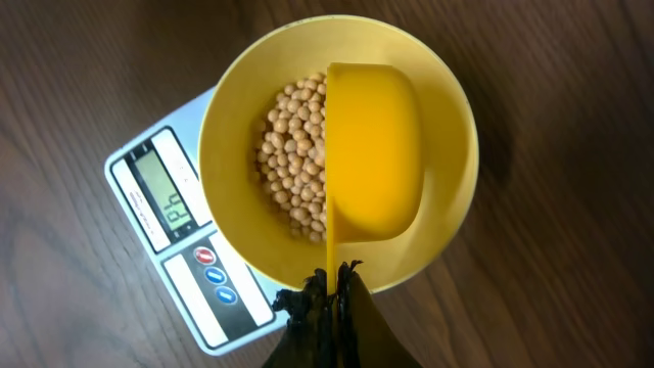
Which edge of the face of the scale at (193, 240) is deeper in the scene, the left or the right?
left
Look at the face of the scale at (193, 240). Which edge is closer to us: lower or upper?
upper
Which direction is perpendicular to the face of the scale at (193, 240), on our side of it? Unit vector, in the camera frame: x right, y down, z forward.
[-0.16, 0.09, -0.98]
